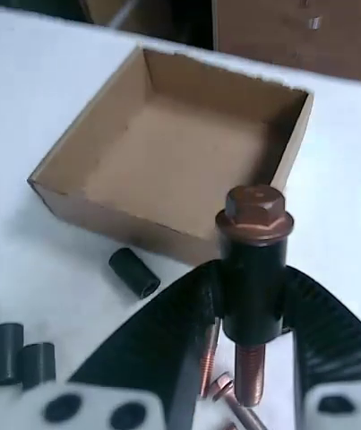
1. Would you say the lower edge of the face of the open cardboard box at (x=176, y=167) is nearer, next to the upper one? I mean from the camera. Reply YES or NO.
YES
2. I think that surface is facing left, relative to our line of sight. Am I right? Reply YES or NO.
YES
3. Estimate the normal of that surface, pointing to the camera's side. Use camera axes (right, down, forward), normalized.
[-0.12, -0.53, -0.84]
